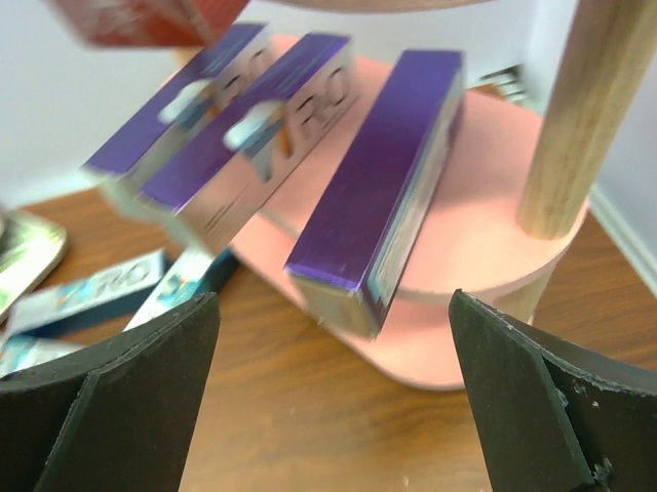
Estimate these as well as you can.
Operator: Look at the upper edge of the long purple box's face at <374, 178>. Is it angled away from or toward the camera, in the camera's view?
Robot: away
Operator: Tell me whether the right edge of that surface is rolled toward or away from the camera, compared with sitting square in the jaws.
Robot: toward
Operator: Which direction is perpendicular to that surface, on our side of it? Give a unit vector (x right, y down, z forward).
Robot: [-0.18, -0.57, -0.80]
